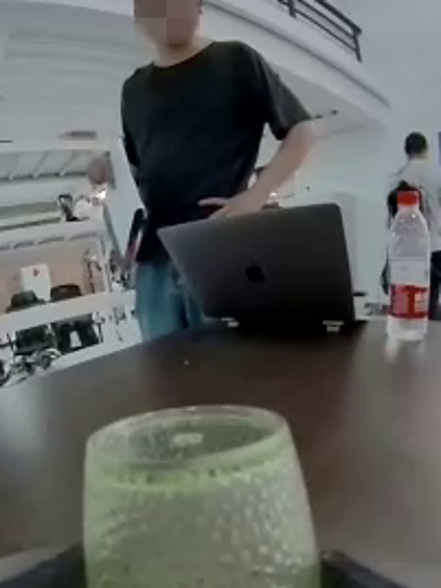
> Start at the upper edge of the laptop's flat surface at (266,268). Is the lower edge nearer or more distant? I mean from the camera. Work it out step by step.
Normal (right, down, forward): [-0.39, 0.67, -0.63]
Result: more distant
